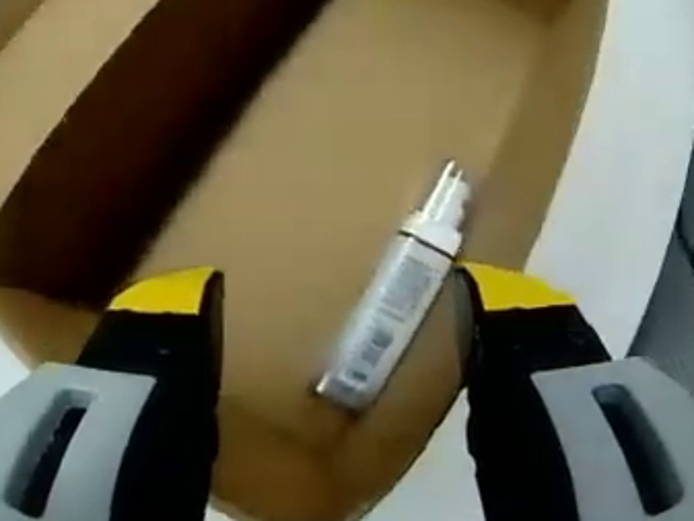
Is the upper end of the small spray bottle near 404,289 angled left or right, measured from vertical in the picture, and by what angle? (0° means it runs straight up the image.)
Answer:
28 degrees right.
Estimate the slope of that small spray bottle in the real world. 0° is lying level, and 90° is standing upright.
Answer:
2 degrees.
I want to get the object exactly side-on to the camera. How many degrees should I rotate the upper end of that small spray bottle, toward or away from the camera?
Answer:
Turn it 6 degrees toward the camera.
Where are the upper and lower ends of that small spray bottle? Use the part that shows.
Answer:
464,168 and 336,404
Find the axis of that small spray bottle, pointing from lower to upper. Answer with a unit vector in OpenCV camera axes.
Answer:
(0.49, -0.87, 0.10)
